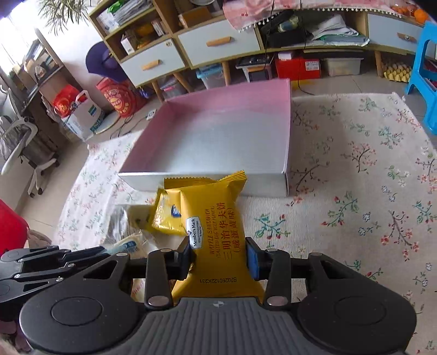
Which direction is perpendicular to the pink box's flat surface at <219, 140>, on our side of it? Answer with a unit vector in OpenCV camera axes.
(-0.34, -0.55, -0.77)
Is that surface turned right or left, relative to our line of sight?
Left.
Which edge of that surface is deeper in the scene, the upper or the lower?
The upper edge.
